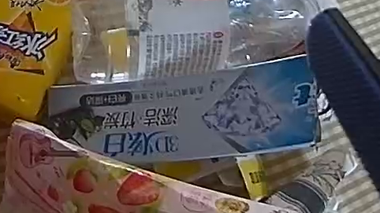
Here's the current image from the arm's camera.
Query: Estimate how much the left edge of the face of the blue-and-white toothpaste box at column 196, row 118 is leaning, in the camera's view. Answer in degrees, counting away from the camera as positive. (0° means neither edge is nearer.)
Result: 10
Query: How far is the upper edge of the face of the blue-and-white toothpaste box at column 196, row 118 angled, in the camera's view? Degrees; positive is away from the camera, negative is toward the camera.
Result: 5
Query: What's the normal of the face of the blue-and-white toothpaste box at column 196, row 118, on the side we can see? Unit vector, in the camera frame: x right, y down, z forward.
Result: x=-0.19, y=-0.11, z=-0.97
